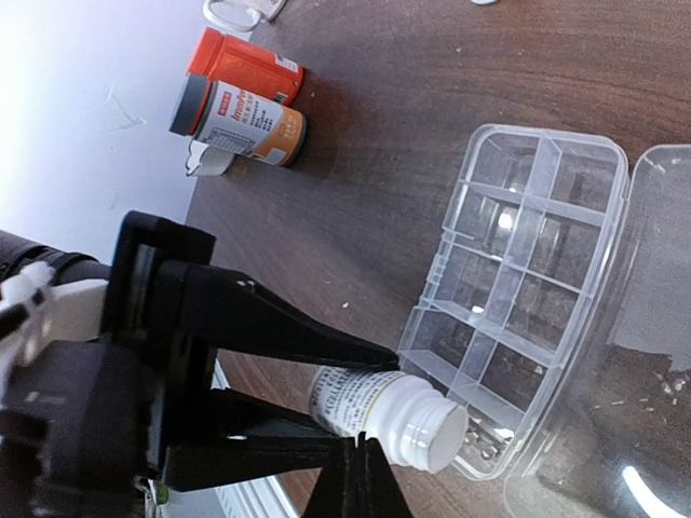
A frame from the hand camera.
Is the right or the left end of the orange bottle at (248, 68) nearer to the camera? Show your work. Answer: Ends: right (299, 88); left (196, 50)
Axis, left to right (right, down, forward): x=0.80, y=0.14, z=0.59
Result: Left
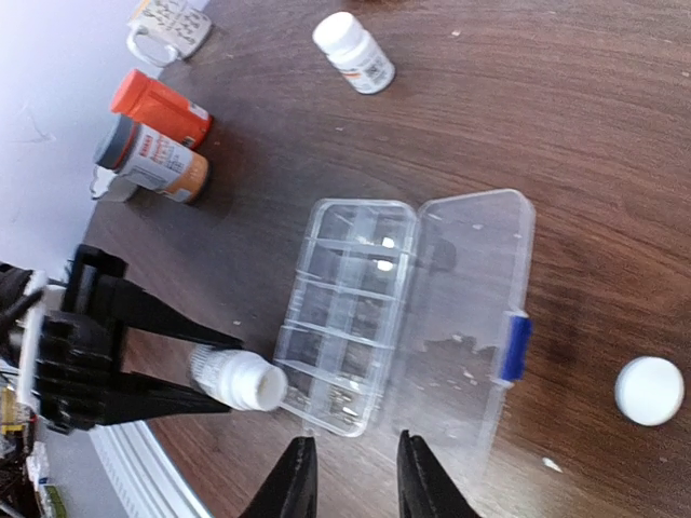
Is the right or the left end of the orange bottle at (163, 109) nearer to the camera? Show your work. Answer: Ends: right (207, 133); left (119, 86)
Axis, left to right (right, down, forward): x=0.55, y=0.23, z=0.80
Result: Left
